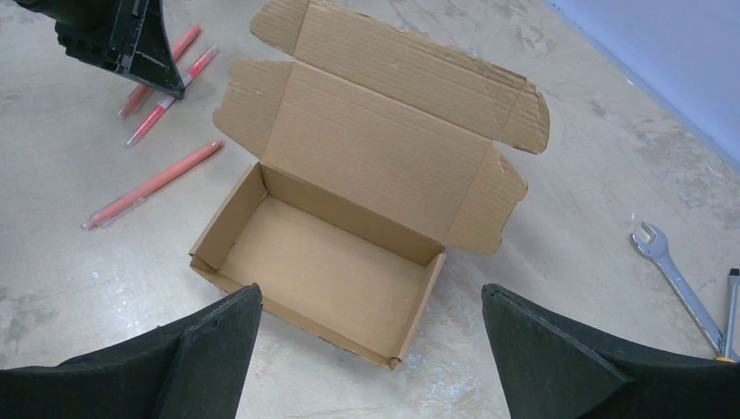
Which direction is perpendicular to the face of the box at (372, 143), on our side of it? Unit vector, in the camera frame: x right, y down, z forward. [-0.25, 0.19, -0.95]
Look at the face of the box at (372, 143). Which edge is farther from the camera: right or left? the left edge
